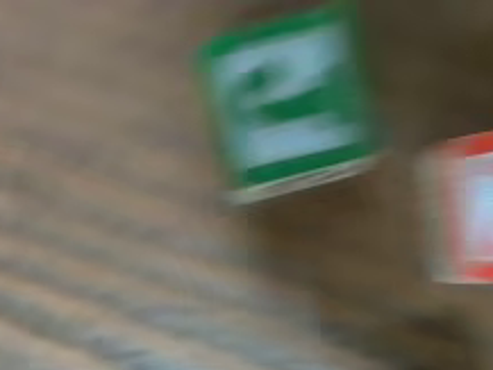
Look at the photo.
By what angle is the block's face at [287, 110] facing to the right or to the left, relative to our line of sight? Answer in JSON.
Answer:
{"direction": "left", "degrees": 2}
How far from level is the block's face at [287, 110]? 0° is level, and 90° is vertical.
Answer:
0°
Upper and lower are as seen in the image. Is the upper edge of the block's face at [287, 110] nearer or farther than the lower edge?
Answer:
farther
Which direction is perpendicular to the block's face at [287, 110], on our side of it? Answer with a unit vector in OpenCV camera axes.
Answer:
[-0.08, -0.10, -0.99]
